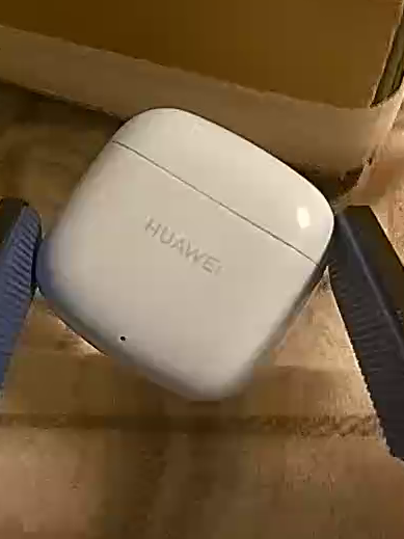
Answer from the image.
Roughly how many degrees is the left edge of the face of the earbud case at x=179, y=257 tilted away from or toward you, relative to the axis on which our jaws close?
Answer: 4 degrees away
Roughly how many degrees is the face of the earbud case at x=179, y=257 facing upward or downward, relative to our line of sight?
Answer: 7 degrees up
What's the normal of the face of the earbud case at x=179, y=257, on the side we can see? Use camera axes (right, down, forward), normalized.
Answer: [-0.04, -0.10, -0.99]
